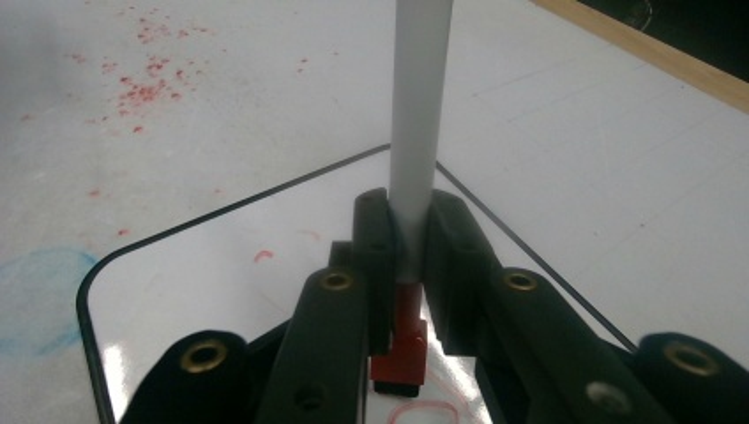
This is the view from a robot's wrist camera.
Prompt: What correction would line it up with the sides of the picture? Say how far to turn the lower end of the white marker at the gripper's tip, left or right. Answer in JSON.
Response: {"turn": "right", "degrees": 4}

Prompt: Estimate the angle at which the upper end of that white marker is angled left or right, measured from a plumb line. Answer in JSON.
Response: {"direction": "left", "degrees": 9}

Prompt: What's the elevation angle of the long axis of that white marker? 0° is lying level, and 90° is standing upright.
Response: 66°

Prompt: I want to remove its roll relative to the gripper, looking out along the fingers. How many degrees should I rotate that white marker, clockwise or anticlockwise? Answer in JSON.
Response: {"turn": "none", "degrees": 0}

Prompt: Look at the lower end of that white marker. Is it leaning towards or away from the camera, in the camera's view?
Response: away

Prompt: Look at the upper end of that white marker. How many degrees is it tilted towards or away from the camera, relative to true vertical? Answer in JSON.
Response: {"direction": "away", "degrees": 23}

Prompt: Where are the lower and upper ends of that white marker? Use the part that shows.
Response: column 407, row 282 and column 425, row 0

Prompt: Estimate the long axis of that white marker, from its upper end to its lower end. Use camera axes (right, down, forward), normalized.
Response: x=-0.02, y=0.90, z=0.44

